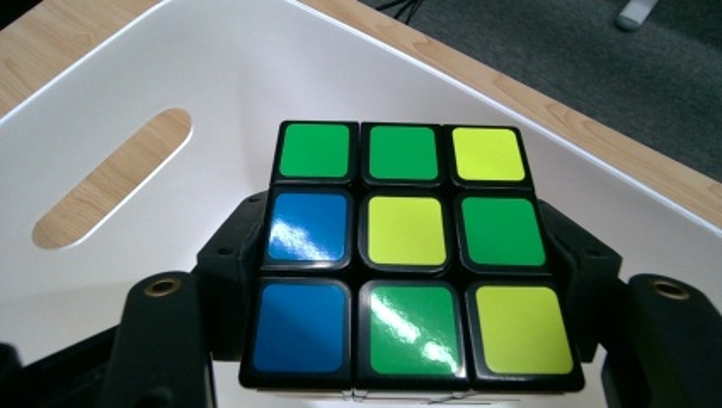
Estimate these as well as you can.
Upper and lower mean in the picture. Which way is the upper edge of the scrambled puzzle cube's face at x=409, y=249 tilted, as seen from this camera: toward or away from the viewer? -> Away.
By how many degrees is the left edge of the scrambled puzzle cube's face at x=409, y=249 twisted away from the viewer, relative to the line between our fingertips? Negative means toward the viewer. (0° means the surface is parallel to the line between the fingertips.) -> 2
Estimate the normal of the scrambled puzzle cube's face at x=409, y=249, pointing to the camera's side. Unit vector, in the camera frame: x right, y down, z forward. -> x=-0.02, y=-0.53, z=-0.85
